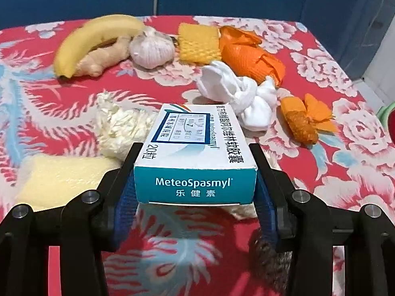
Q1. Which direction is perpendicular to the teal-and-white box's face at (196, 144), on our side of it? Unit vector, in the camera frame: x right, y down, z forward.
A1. (0.01, -0.90, -0.44)

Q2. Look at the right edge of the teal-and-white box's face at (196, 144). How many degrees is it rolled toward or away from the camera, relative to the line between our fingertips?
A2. 0 degrees.

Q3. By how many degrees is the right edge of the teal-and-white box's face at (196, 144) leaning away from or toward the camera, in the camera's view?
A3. 1 degree away.

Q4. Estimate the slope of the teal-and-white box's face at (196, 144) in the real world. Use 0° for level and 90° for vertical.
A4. 31 degrees.

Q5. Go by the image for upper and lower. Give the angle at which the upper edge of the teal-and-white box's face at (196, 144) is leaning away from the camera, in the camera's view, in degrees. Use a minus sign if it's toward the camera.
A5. 64

